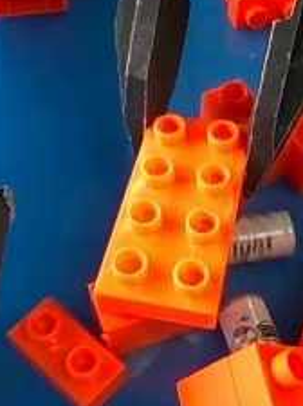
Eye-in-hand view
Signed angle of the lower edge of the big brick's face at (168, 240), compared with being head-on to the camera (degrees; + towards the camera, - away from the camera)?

27

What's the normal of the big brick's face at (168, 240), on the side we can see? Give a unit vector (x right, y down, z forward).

x=-0.01, y=-0.50, z=-0.87

